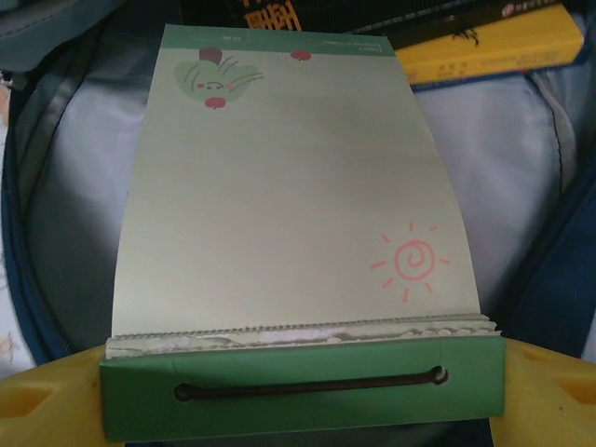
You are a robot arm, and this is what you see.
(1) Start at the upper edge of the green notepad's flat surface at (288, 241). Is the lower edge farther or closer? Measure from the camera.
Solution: Closer
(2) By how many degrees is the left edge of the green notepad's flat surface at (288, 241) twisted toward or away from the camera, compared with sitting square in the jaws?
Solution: 4 degrees toward
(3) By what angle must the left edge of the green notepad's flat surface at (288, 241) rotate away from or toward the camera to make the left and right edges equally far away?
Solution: Turn it 2 degrees away from the camera
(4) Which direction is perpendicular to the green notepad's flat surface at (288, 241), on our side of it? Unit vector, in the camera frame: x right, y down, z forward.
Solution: x=0.06, y=-0.49, z=-0.87
